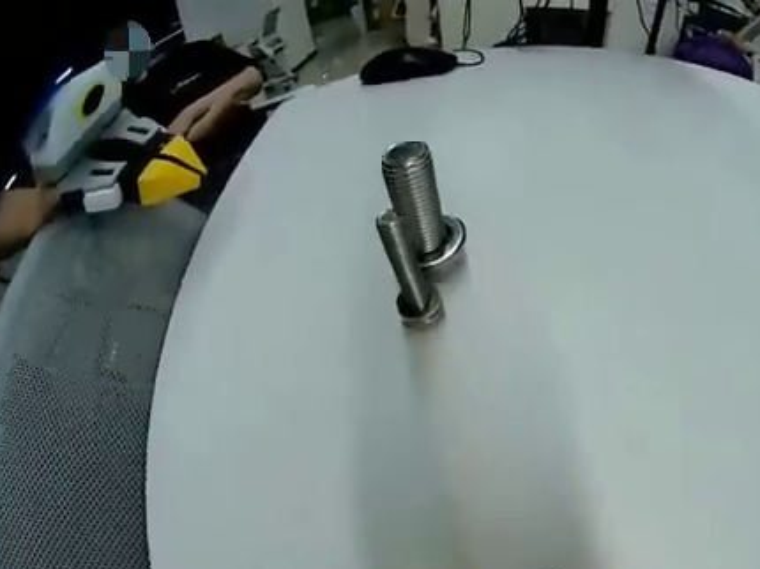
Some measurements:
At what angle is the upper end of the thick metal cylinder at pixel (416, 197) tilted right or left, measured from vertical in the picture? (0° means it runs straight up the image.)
Left by 17 degrees.
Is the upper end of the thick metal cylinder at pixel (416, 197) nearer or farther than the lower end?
Nearer.
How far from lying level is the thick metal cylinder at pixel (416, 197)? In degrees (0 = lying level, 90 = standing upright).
87 degrees.
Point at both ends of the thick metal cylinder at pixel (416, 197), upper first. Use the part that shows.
(400, 142) and (433, 253)
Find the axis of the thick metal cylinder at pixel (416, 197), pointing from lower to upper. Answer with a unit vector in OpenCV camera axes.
[-0.35, -0.64, -0.68]
